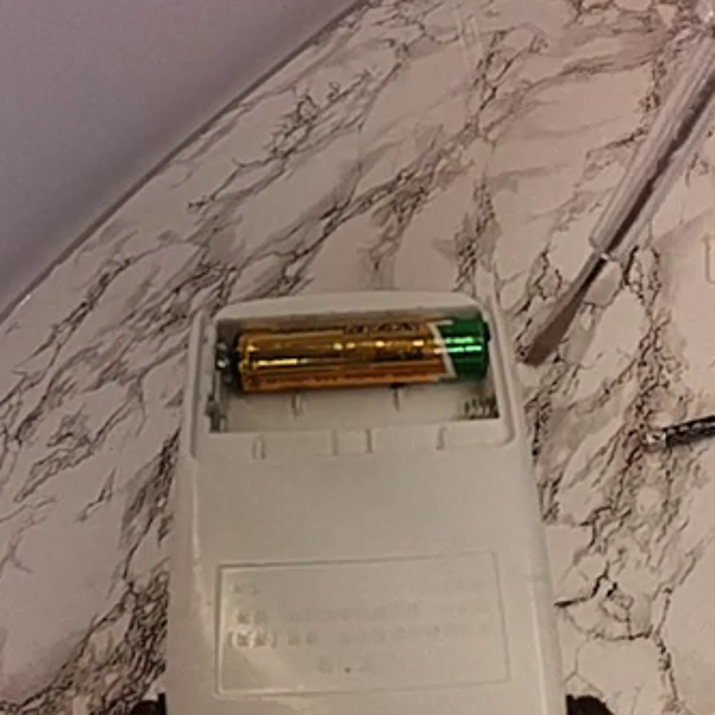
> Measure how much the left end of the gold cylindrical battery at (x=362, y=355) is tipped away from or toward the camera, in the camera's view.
0°
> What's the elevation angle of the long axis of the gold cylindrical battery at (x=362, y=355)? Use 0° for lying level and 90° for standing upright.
14°
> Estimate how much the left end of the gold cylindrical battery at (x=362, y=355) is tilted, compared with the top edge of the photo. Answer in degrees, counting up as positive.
-4
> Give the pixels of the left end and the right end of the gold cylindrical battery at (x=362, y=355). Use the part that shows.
(x=236, y=364) and (x=489, y=346)
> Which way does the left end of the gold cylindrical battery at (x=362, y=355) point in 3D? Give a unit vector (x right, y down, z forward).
x=-1.00, y=0.07, z=0.00
